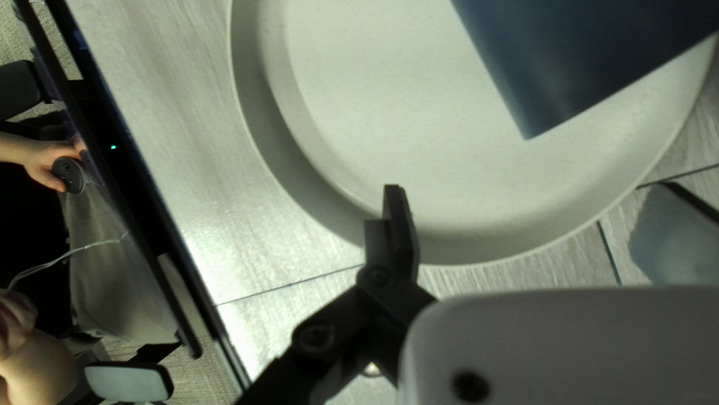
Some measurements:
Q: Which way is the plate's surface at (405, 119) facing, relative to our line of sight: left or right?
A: Left.
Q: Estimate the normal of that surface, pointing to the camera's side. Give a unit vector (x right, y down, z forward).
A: [-0.34, 0.26, -0.90]
